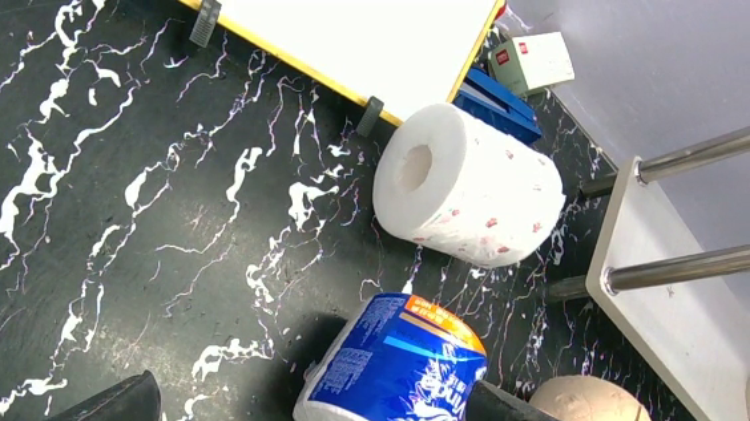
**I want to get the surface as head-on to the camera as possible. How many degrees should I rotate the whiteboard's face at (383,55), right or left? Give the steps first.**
Normal (right, down, forward): [0.50, 0.21, -0.84]
Result: Turn it 31° left

